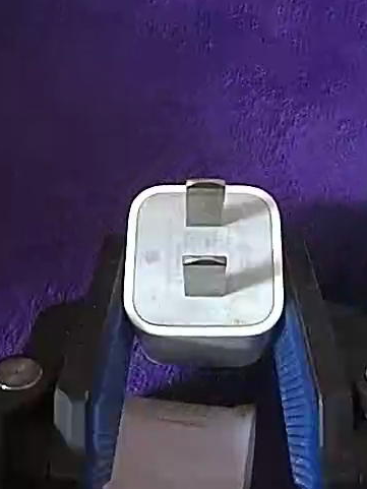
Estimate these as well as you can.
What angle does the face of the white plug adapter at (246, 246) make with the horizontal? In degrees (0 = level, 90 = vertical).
3 degrees
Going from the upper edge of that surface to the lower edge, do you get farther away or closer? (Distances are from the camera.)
Closer
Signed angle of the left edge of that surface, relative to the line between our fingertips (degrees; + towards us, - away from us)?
-2
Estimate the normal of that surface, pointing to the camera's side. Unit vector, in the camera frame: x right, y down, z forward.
(-0.06, -0.35, -0.93)
